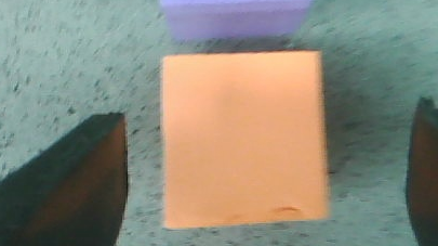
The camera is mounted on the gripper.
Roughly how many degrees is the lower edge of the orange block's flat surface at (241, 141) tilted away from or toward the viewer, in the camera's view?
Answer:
Toward by 1 degree
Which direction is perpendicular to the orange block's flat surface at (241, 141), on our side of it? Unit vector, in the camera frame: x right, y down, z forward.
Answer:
x=-0.03, y=-0.05, z=-1.00
